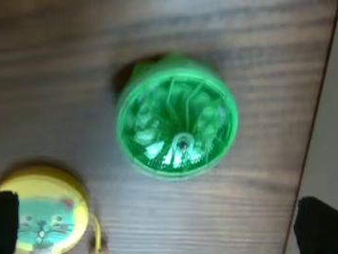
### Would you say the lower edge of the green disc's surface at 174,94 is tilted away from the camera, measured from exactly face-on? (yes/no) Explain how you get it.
Normal (right, down, forward): x=0.11, y=0.45, z=-0.89
Result: yes

